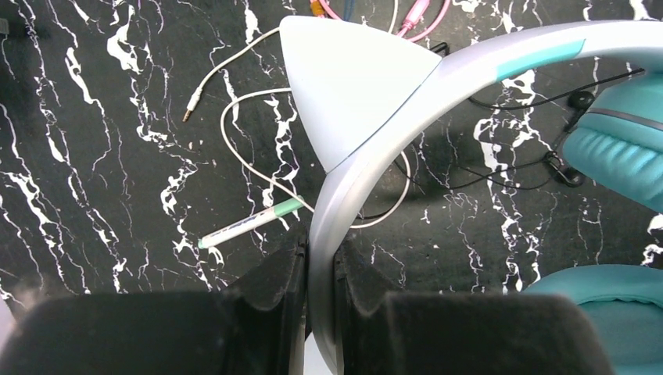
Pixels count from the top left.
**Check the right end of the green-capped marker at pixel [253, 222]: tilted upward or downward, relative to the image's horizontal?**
upward

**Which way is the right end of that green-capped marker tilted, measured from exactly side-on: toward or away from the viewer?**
toward the viewer

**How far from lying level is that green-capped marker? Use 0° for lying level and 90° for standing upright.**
1°

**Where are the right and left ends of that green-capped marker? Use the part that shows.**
[304, 199] and [198, 246]

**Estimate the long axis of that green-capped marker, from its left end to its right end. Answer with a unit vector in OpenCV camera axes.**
[0.90, -0.40, -0.17]

